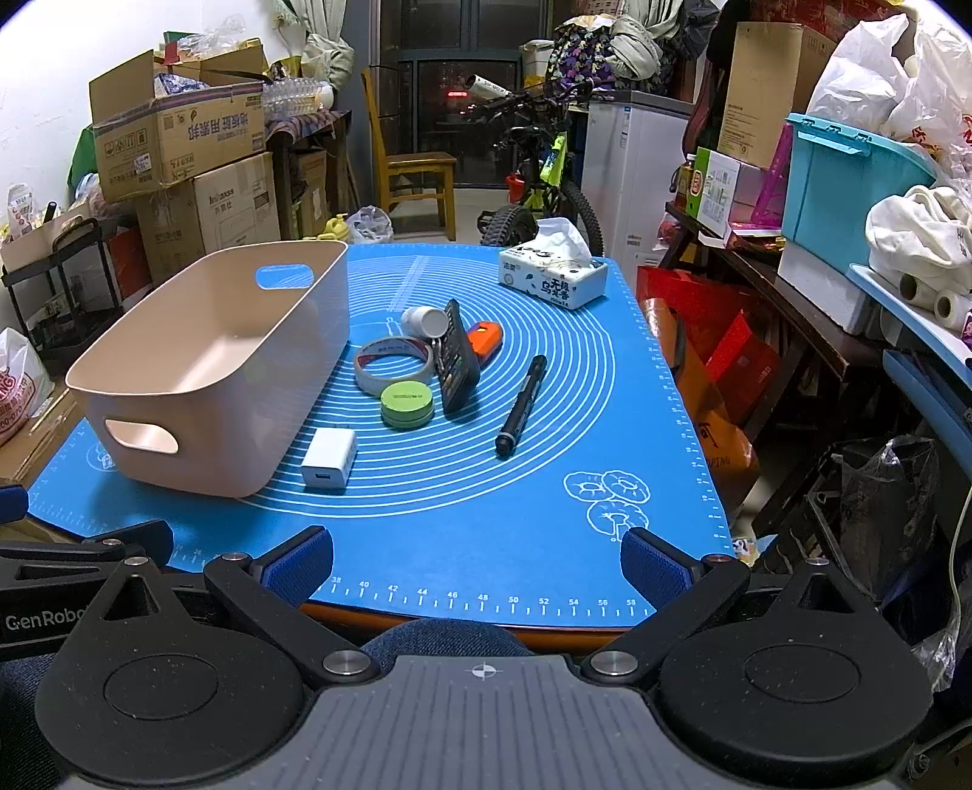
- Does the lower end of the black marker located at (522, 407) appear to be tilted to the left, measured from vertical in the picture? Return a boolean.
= true
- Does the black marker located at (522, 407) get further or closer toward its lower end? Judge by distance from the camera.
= closer
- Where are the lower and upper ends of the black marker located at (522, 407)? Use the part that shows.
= (500, 458) and (543, 355)
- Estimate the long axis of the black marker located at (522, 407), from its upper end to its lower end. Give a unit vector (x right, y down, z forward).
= [-0.31, 0.57, -0.76]
